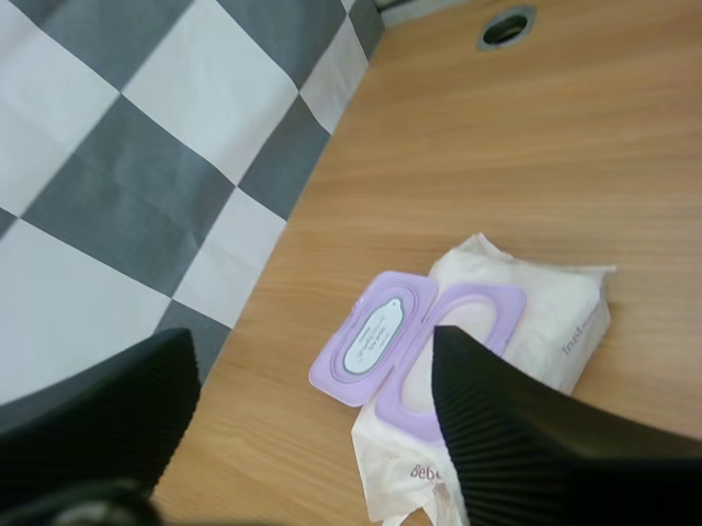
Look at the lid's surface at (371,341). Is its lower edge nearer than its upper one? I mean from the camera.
Yes

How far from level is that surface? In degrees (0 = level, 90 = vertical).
10°

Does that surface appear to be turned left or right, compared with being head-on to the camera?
Left

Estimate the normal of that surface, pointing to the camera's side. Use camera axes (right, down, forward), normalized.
[-0.59, -0.59, -0.56]

